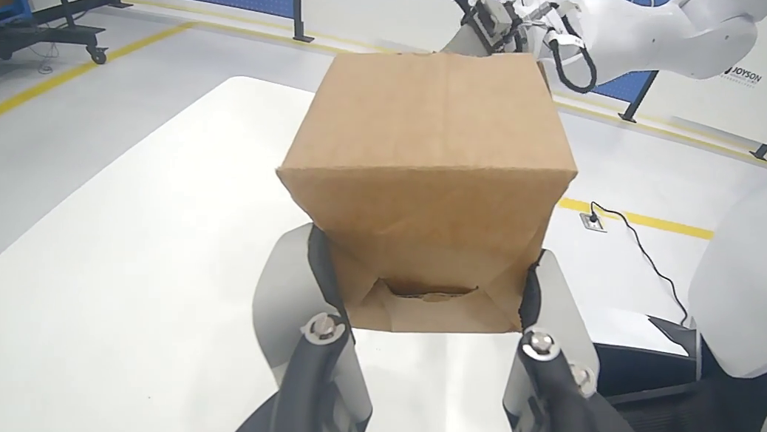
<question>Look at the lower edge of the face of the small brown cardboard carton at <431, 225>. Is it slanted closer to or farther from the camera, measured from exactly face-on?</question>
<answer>Farther.</answer>
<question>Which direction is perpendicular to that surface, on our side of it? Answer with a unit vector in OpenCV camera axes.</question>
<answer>x=-0.14, y=0.70, z=-0.70</answer>
